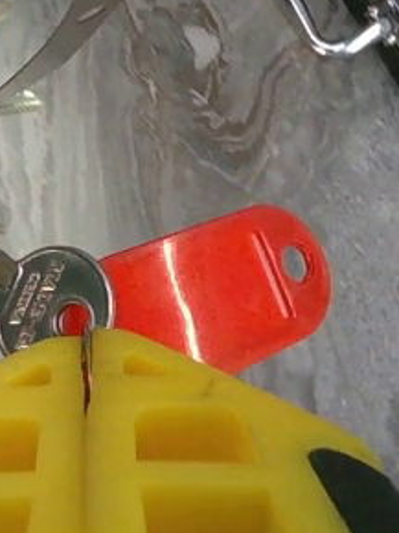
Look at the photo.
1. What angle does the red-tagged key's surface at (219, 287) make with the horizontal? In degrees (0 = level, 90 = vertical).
1°.
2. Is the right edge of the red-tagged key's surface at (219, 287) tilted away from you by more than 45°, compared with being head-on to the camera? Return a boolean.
False
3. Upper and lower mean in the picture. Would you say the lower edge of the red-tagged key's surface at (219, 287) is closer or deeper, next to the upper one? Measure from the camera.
Closer.
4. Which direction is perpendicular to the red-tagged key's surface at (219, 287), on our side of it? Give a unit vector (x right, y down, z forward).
(0.50, -0.16, -0.85)
